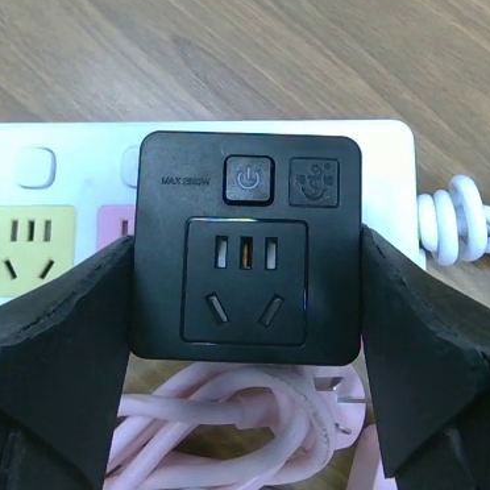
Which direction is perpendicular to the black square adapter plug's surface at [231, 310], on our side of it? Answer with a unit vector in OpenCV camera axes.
(-0.01, -0.01, -1.00)
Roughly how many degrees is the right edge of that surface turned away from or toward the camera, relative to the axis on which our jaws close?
2° away
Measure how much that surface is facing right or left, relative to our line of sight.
2° left
